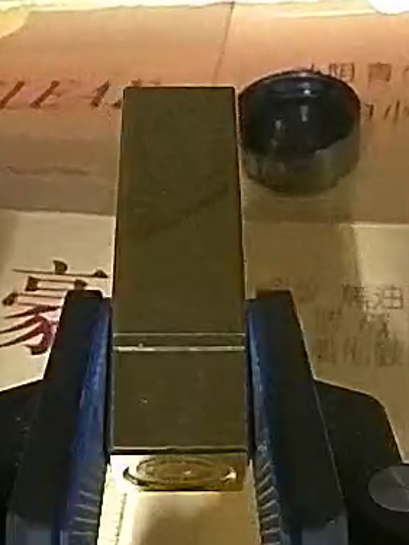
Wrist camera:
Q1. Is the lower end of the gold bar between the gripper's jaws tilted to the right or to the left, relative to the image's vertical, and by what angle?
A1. 1° right

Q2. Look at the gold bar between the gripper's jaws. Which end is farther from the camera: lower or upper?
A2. upper

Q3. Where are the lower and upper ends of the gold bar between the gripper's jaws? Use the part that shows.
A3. [182, 489] and [173, 87]

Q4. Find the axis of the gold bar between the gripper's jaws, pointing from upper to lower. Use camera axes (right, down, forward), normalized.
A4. x=0.04, y=0.87, z=-0.50

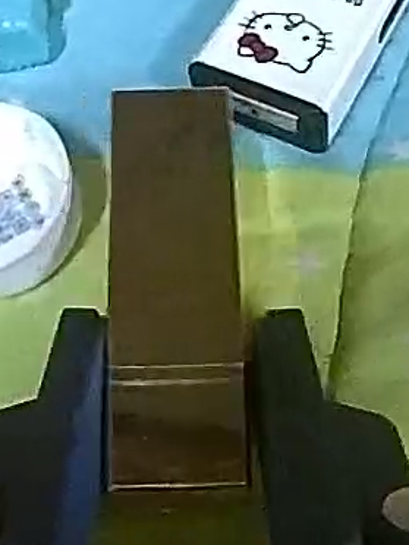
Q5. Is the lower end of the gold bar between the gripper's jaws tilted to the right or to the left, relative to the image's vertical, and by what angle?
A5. 1° right

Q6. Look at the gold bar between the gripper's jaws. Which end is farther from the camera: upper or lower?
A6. upper

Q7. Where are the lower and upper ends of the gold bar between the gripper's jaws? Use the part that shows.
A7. [178, 490] and [173, 88]

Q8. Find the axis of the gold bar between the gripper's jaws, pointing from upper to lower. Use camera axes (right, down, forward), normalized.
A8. x=0.03, y=0.91, z=-0.41

